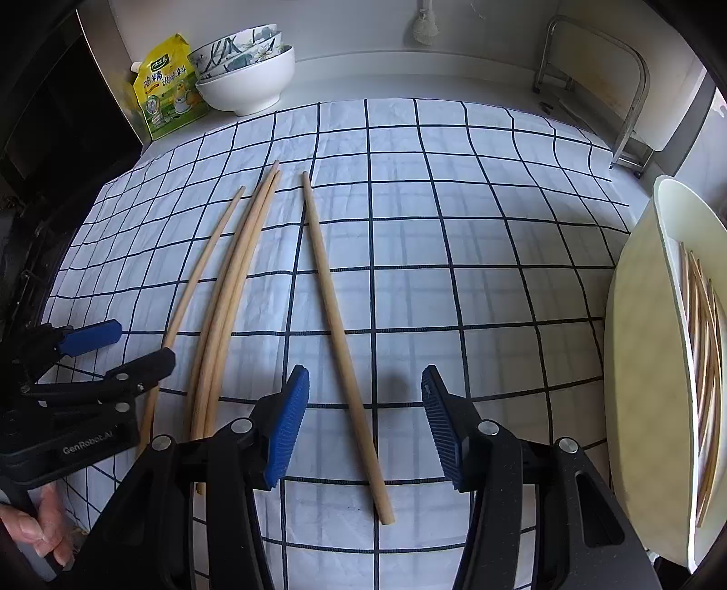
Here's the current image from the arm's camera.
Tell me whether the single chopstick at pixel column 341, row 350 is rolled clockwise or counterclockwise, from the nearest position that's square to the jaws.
Counterclockwise
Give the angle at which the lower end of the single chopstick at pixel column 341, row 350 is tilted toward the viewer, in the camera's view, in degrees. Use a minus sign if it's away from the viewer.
27
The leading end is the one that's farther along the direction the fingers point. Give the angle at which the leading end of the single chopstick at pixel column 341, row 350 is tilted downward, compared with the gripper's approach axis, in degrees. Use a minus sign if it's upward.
-50
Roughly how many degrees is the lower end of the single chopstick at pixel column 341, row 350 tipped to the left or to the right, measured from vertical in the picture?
13° to the right
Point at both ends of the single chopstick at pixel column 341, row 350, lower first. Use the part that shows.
column 387, row 525 and column 303, row 172
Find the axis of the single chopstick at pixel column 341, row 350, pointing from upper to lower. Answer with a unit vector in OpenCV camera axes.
x=0.25, y=0.86, z=-0.45
